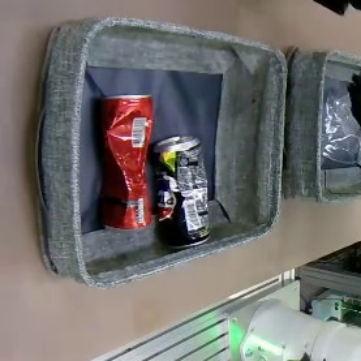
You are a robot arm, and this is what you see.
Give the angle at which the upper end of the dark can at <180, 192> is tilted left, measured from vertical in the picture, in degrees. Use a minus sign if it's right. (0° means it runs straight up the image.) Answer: 5
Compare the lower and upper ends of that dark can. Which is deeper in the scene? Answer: Lower
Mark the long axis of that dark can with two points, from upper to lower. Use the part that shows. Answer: <176, 137> and <187, 247>
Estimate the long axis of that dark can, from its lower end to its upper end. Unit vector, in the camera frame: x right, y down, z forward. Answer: (-0.10, -0.96, -0.24)
